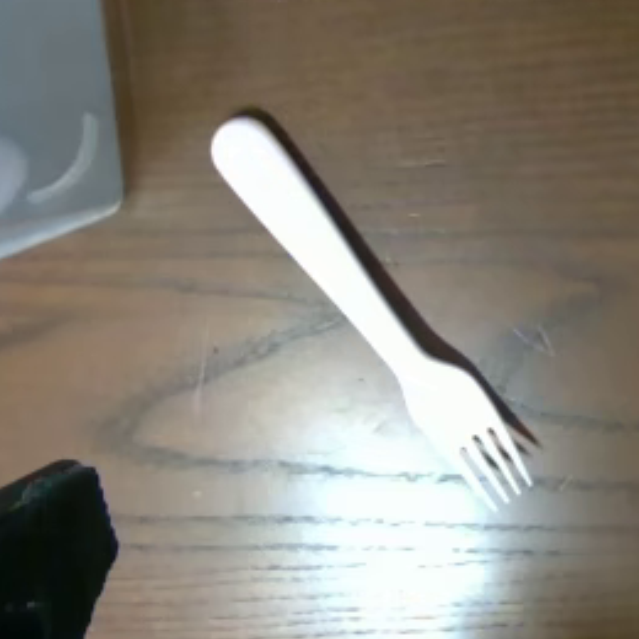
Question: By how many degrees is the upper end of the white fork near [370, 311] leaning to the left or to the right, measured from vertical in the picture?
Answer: 39° to the left

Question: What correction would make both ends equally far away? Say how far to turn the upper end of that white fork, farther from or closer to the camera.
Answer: turn it 6° farther from the camera

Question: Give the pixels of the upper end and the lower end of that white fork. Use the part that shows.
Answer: [221, 126] and [519, 493]

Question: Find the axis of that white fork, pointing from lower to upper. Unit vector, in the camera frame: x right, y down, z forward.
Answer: x=-0.63, y=-0.77, z=-0.06

